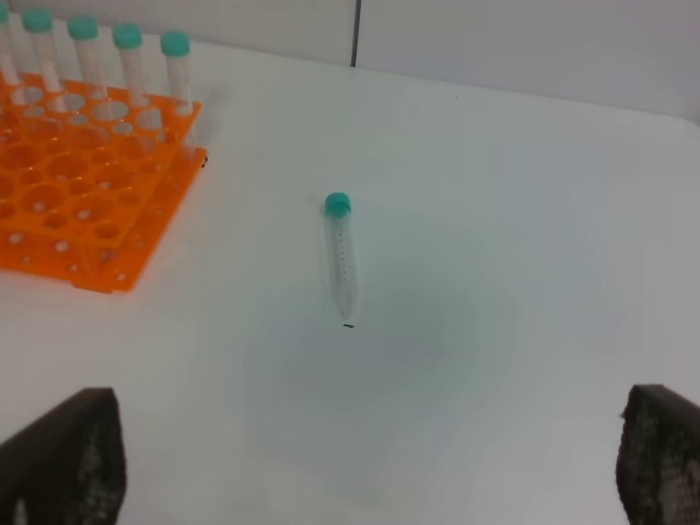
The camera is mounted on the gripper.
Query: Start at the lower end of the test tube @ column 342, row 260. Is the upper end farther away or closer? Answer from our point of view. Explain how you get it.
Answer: Ends: upper column 335, row 192; lower column 350, row 327
Axis, lower to upper (right, down, forward): (-0.09, -0.75, 0.66)
Result: farther away
